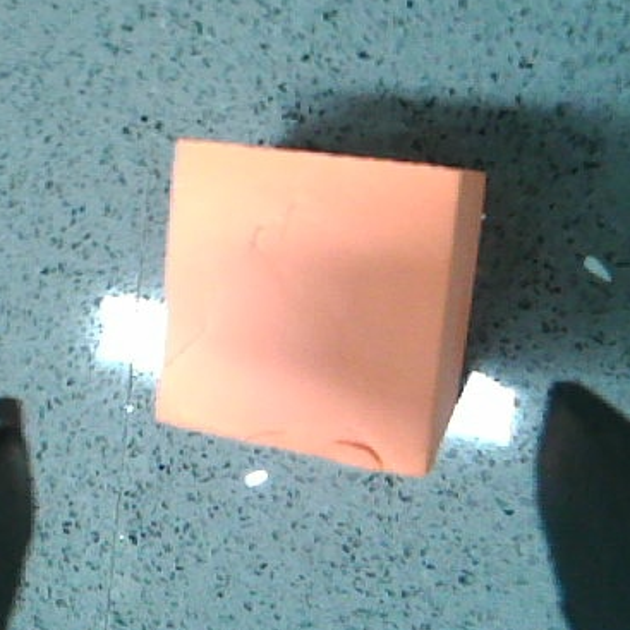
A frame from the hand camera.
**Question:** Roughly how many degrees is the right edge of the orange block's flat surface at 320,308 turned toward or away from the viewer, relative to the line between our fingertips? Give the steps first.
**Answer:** Normal (right, down, forward): x=-0.28, y=0.16, z=-0.95
Line between the fingertips: x=1.00, y=-0.02, z=0.02
Result: Toward the viewer by 17°.

